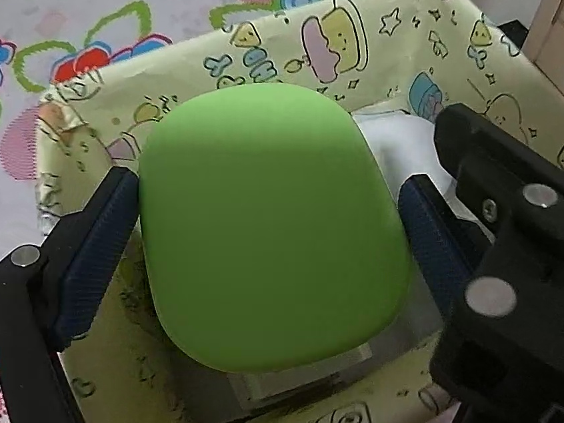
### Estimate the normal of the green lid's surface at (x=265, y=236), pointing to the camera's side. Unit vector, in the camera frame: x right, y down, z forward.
[0.03, -0.25, -0.97]

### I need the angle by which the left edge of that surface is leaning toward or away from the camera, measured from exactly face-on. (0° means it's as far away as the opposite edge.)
0°.

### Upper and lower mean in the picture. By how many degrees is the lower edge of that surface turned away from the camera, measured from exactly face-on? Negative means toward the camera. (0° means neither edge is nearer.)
-11

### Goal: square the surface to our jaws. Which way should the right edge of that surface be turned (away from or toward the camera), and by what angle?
Turn it away from the camera by 1°.

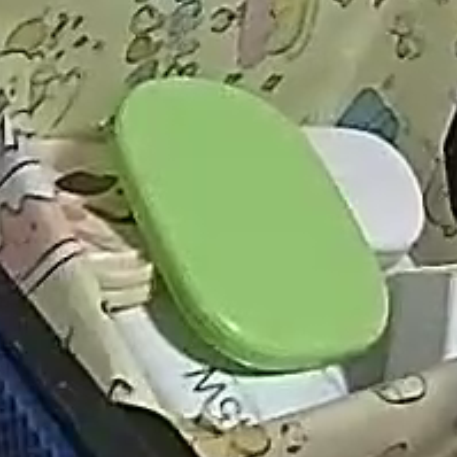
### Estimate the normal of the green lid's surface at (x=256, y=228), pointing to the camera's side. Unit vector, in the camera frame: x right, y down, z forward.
[0.52, -0.63, -0.58]

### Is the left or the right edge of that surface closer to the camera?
Left.

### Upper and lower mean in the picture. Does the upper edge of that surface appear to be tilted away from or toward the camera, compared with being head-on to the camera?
Away.

